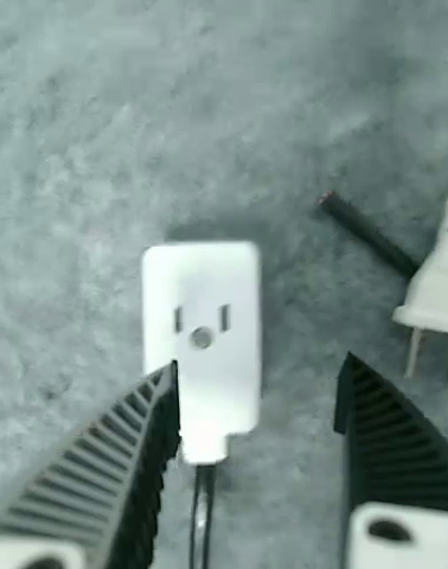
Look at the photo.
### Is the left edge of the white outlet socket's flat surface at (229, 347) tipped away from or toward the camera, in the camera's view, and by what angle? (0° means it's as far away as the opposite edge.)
1 degree toward the camera

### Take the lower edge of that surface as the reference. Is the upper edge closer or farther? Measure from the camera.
Closer

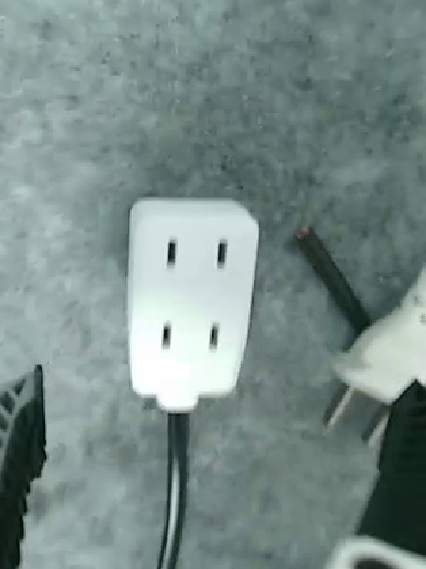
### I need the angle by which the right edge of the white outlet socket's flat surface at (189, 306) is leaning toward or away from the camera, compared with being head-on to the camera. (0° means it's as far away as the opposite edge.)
7 degrees away from the camera

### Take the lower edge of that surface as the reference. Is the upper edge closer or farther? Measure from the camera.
Closer

